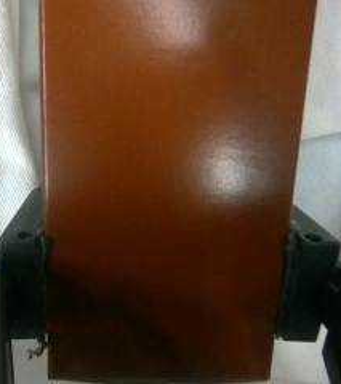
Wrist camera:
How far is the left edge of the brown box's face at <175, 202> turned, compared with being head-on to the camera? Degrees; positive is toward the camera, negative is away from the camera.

8

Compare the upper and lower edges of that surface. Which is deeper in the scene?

lower

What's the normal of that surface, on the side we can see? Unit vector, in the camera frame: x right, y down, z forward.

(0.12, 0.12, -0.99)

